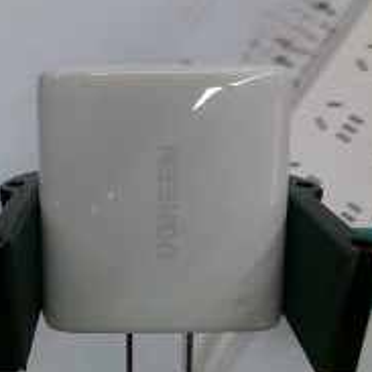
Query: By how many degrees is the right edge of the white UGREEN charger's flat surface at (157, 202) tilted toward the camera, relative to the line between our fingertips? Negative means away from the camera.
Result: 1
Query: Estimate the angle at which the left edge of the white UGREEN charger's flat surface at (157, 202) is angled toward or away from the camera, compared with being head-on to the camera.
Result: 4 degrees toward
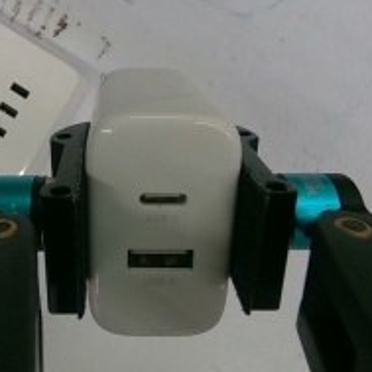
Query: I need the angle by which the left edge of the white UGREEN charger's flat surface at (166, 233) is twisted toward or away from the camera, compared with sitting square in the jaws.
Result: 0 degrees
